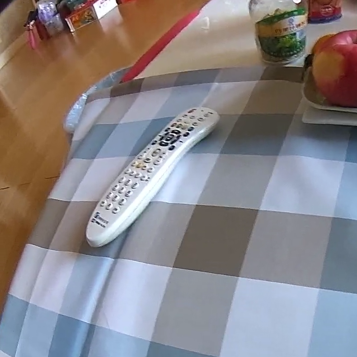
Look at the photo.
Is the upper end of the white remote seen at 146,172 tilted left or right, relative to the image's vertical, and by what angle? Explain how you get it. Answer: Ends: upper 210,105; lower 91,246
Result: 40 degrees right
